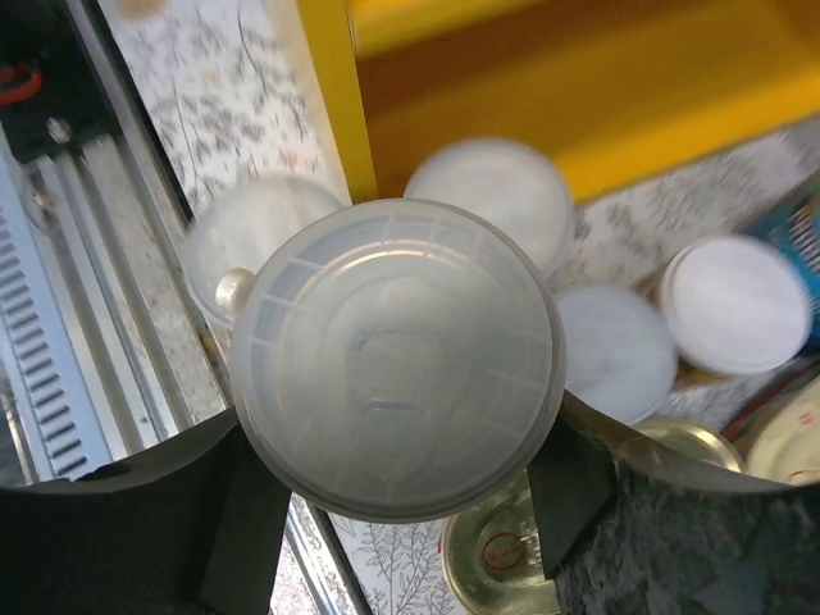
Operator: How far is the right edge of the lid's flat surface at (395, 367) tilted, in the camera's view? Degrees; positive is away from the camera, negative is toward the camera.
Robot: -2
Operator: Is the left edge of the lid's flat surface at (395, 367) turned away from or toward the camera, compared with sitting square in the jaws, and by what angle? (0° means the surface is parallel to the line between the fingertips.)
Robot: Toward by 1 deg.
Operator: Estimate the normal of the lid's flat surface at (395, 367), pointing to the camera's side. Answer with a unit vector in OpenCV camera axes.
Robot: [0.00, -0.20, -0.98]
